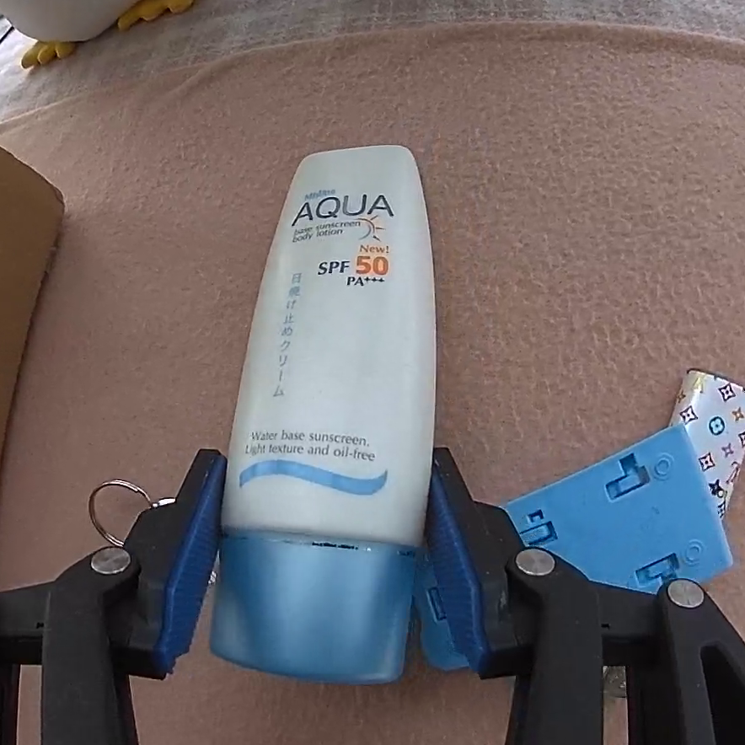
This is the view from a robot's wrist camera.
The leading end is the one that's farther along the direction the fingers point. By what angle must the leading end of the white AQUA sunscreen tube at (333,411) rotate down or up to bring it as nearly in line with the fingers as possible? Turn it down by 49 deg
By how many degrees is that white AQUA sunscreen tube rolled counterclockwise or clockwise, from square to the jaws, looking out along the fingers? Clockwise by 9 deg
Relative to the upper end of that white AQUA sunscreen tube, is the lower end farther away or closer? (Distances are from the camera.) Closer
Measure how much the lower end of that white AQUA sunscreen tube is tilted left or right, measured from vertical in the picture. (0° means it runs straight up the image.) Left by 7 deg
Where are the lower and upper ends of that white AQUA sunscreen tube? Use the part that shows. (300,678) and (363,142)
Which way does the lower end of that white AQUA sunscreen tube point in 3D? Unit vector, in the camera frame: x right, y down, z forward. x=-0.08, y=0.92, z=-0.37
